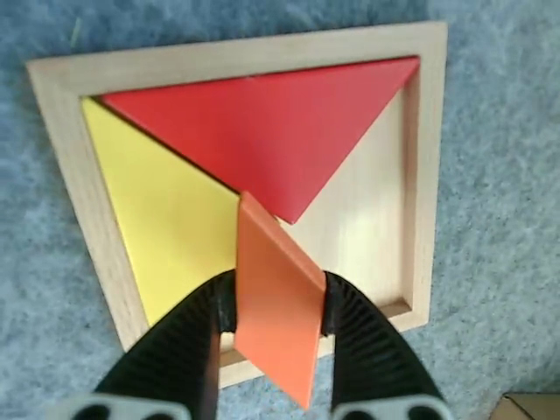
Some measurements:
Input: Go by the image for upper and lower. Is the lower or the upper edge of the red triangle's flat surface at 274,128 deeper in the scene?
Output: Lower
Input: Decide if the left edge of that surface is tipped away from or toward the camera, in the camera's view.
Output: Toward
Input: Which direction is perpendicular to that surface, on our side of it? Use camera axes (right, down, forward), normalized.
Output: [0.29, 0.34, -0.90]
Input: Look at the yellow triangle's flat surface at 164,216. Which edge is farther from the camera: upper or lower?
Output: Lower
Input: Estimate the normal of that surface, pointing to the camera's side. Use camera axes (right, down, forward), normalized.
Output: [0.30, 0.36, -0.88]
